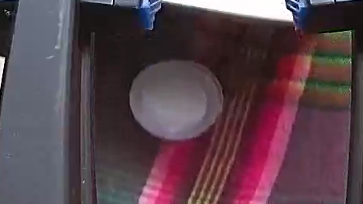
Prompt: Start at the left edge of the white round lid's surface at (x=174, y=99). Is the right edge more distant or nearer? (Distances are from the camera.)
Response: nearer

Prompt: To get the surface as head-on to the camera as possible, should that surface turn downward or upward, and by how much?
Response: turn it 8° up

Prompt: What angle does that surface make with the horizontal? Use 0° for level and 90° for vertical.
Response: 3°

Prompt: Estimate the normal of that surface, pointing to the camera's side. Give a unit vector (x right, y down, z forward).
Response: x=-0.16, y=0.14, z=-0.98

